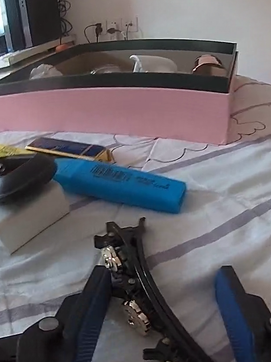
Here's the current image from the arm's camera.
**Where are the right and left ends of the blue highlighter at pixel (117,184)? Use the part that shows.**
(183,199) and (51,170)

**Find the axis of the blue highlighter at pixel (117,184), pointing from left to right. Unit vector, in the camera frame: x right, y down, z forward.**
x=0.91, y=0.19, z=-0.37

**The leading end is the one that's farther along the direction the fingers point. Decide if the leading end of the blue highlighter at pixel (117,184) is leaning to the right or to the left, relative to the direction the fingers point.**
Left.

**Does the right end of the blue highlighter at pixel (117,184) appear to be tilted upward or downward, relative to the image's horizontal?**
Down.

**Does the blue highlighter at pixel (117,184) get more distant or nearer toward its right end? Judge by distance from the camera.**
Nearer.

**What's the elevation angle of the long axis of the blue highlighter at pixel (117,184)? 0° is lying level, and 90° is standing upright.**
2°.

